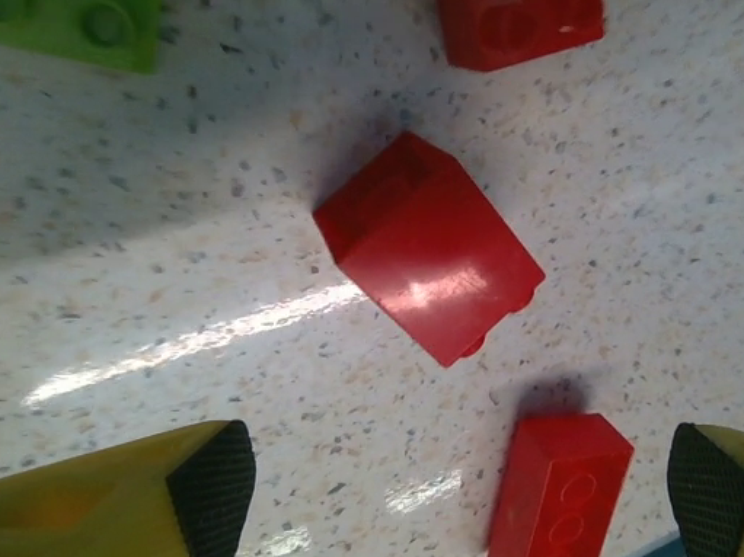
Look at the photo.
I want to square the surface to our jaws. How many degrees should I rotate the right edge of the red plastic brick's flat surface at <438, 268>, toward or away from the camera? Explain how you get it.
Normal (right, down, forward): x=0.23, y=0.38, z=-0.90
Line between the fingertips: x=0.99, y=0.01, z=-0.16
Result: turn it toward the camera by 22 degrees
